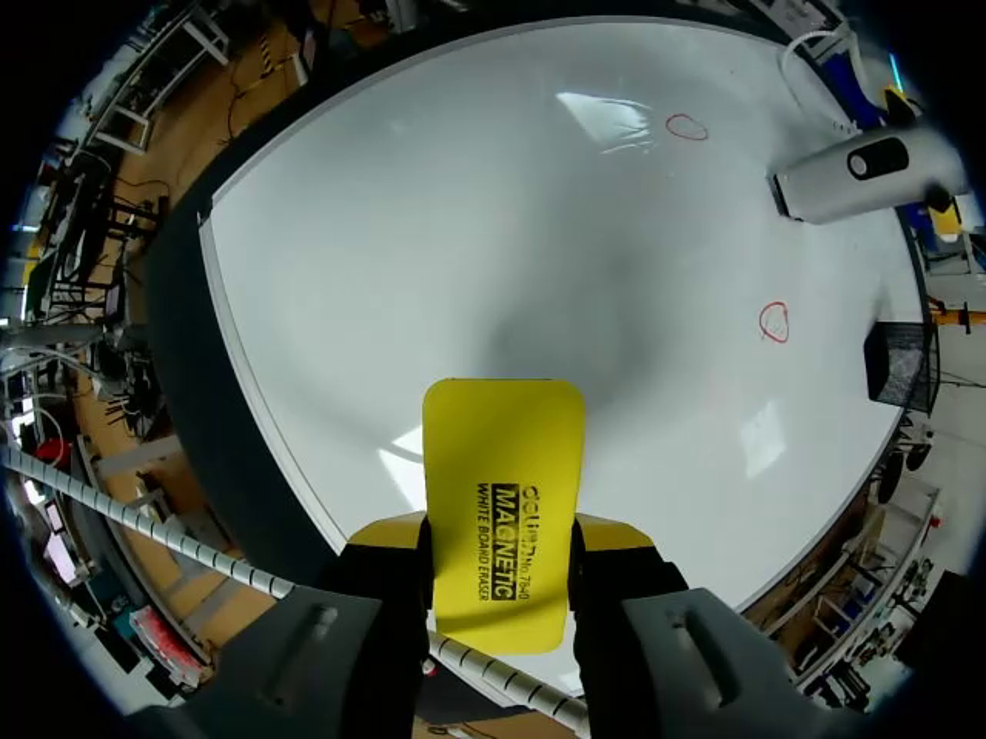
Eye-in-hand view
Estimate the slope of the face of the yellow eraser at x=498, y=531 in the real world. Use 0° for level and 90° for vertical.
8°.
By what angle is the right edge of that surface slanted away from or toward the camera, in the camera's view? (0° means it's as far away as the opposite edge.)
1° toward.
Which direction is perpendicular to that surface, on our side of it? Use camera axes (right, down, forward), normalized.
x=-0.03, y=-0.08, z=-1.00
